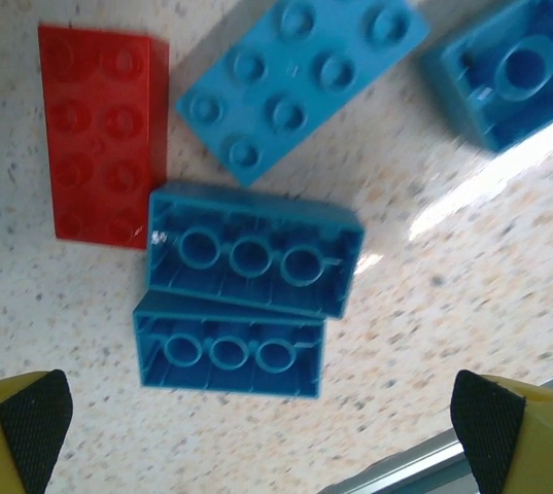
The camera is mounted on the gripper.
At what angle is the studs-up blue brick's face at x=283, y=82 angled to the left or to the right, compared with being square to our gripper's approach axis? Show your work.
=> Normal (right, down, forward): [-0.05, 0.36, -0.93]
Fingers: [-0.03, -0.46, 0.89]
Result: 5 deg left
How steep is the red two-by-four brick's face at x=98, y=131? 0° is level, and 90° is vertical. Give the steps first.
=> Normal (right, down, forward): [-0.05, 0.36, -0.93]
Up: [-0.03, 0.36, -0.93]
Result: 1 deg
